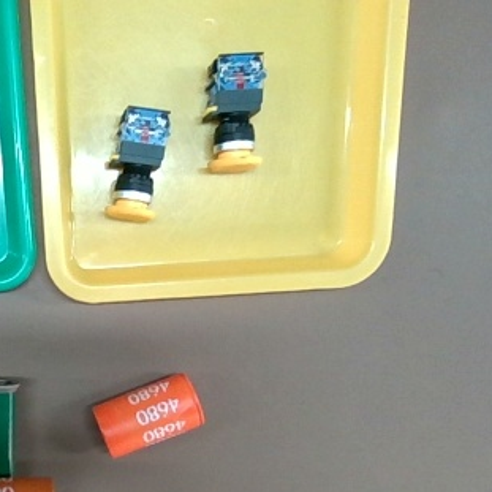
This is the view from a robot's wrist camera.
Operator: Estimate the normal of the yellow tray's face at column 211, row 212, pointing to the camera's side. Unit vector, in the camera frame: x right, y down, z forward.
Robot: x=0.33, y=0.03, z=-0.94
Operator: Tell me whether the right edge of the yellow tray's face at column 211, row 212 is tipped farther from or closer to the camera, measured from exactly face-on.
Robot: farther
